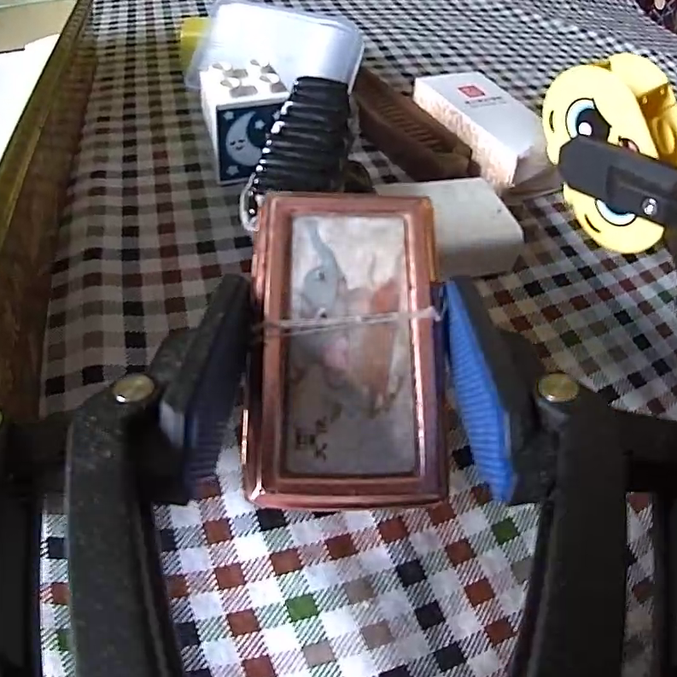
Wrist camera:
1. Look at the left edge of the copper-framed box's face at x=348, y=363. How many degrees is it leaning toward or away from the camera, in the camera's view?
toward the camera by 6°
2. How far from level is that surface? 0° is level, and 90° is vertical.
23°
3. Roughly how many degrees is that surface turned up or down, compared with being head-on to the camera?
up by 9°
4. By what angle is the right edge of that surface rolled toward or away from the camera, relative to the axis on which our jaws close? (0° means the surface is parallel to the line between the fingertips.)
away from the camera by 5°
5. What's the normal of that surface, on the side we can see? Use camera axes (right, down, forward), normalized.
x=0.08, y=-0.20, z=-0.98
